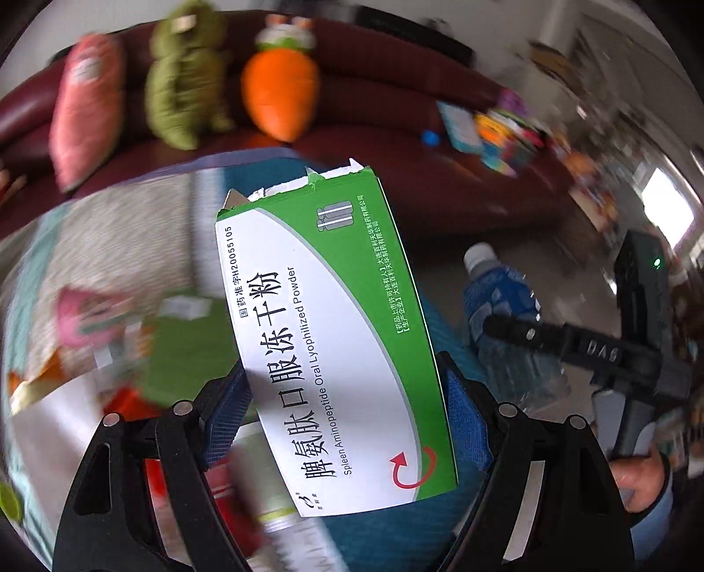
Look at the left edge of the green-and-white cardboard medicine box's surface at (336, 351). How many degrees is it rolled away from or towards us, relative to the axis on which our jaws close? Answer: 5 degrees away.
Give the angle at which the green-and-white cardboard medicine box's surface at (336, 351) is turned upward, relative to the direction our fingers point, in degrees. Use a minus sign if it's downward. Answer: 20
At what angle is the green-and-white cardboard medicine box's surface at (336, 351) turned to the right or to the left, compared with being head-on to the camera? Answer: 6 degrees left.
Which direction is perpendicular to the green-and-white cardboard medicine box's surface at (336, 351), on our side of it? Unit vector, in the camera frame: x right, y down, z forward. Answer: [-0.04, -0.08, -1.00]
